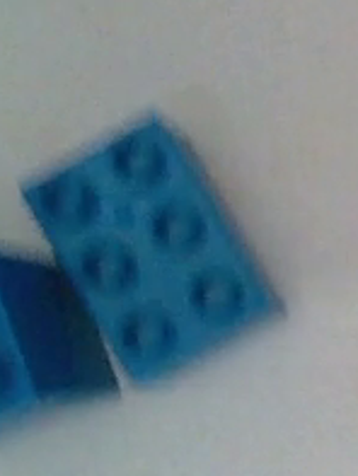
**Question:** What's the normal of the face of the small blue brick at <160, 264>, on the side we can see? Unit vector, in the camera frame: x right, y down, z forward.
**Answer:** [-0.27, -0.16, -0.95]

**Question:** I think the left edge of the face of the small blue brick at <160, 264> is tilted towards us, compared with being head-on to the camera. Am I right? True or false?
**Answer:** False.

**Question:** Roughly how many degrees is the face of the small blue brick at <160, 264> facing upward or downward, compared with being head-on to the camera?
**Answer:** Upward by 8°.

